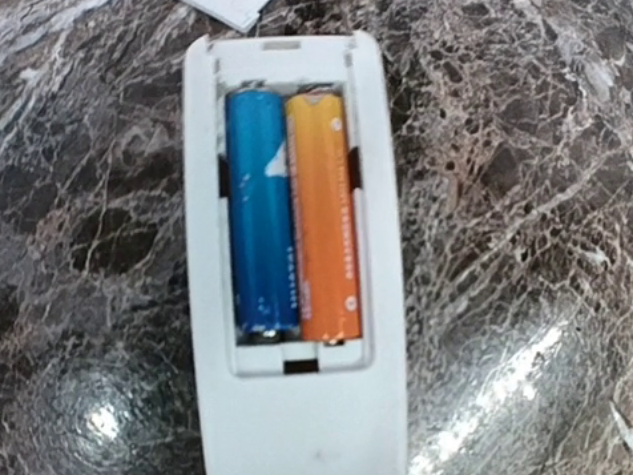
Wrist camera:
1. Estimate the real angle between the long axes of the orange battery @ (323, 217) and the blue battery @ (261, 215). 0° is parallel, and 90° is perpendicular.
1°
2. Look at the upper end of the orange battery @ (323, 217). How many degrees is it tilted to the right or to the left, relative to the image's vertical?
4° left
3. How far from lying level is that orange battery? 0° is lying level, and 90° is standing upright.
1°
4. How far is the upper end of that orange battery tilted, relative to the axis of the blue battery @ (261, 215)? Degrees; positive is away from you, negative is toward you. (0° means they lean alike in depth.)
1
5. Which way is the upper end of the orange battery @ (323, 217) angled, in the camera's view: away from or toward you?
away
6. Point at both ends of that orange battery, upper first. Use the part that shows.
(313, 92) and (331, 342)
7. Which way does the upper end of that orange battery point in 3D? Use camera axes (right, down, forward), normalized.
[-0.07, -0.99, 0.14]
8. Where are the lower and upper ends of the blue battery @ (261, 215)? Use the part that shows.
(267, 341) and (257, 89)
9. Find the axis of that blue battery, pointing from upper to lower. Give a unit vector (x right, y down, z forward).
[0.05, 0.99, -0.13]
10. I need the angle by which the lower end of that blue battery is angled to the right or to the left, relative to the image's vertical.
2° right
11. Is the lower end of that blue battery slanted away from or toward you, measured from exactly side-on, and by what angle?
11° toward
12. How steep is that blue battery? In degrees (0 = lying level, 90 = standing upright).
0°
